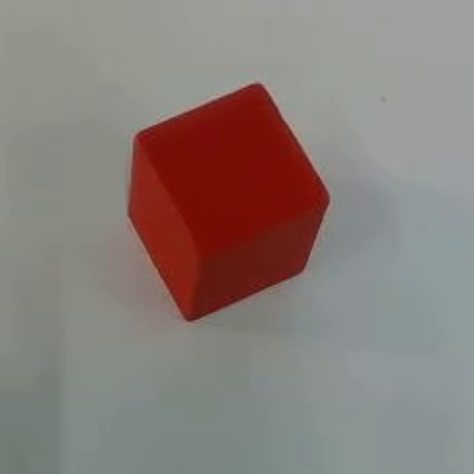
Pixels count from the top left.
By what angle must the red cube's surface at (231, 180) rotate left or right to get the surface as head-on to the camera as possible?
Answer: turn it 8° left
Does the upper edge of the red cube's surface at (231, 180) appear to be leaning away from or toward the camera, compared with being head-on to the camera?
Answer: away from the camera
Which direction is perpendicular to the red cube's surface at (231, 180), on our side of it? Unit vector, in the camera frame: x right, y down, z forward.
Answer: (0.11, -0.54, -0.83)
